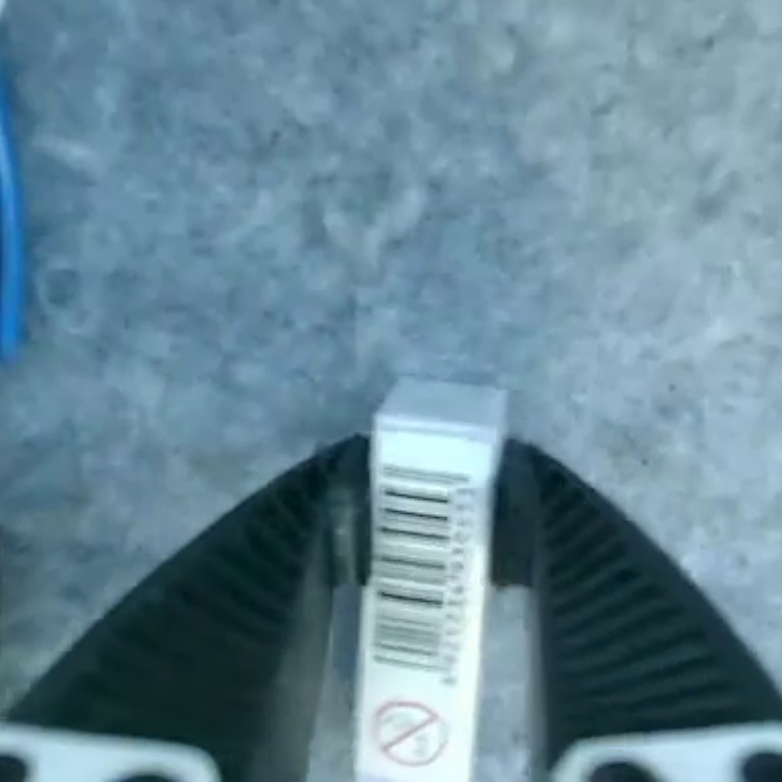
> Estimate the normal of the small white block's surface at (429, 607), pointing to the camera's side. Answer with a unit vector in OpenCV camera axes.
[-0.23, 0.34, -0.91]
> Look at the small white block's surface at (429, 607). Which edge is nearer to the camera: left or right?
Right
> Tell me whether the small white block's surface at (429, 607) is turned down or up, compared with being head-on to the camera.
Down
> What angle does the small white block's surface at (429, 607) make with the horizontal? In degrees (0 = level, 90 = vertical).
9 degrees
